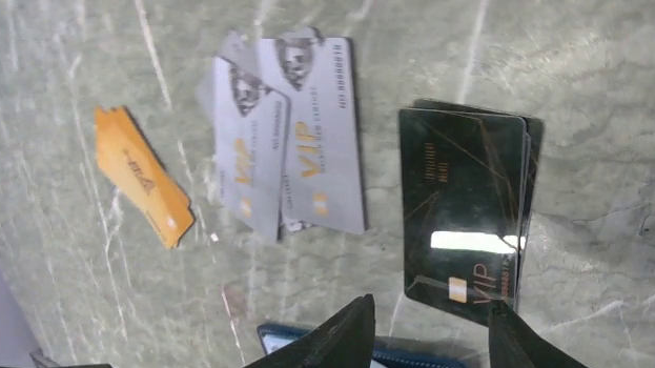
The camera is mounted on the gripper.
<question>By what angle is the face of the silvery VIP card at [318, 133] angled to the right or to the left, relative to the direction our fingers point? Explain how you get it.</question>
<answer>Normal (right, down, forward): [-0.68, 0.26, -0.69]
Fingers: [0.18, -0.67, 0.72]
Result: 32° left.</answer>
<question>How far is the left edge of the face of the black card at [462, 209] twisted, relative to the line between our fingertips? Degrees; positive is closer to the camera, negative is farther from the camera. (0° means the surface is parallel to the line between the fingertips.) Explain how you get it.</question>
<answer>Normal (right, down, forward): [-0.69, 0.27, -0.67]
Line between the fingertips: [0.97, -0.02, -0.26]
Result: -30</answer>
